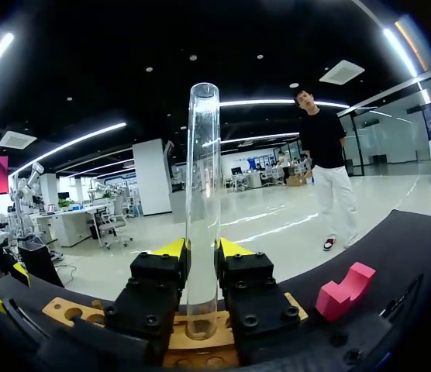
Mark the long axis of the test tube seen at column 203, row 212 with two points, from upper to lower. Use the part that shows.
column 205, row 83 and column 202, row 339
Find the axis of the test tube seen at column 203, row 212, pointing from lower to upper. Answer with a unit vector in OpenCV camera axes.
[0.01, -1.00, 0.06]
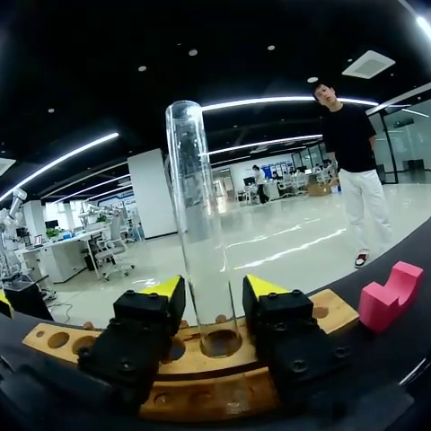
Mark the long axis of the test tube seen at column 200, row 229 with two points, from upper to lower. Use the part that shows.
column 181, row 101 and column 225, row 356
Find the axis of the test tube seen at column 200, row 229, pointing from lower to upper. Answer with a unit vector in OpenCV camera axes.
[-0.17, -0.98, 0.11]
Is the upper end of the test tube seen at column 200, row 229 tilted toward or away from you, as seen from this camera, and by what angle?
5° away from me
